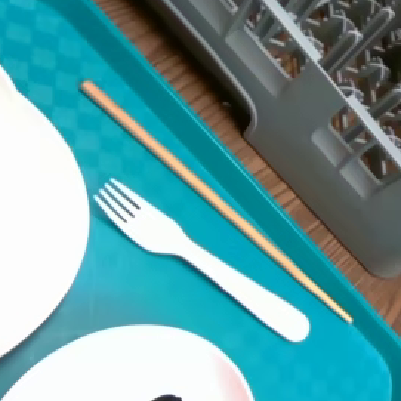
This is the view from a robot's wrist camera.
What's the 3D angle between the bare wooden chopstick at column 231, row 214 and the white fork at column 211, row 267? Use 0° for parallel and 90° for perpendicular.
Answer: 6 degrees
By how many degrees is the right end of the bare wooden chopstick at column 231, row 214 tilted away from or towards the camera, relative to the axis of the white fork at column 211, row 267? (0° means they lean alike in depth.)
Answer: Towards by 2 degrees
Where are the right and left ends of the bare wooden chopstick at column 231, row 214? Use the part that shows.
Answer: column 351, row 321 and column 84, row 83
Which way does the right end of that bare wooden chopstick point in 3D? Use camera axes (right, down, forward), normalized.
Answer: [0.72, 0.69, -0.03]
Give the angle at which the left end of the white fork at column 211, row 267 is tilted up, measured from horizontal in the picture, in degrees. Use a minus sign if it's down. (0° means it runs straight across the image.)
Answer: 34
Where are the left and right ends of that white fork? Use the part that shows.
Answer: column 99, row 191 and column 308, row 334
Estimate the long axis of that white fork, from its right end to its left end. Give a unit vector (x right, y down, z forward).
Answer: [-0.78, -0.62, -0.01]
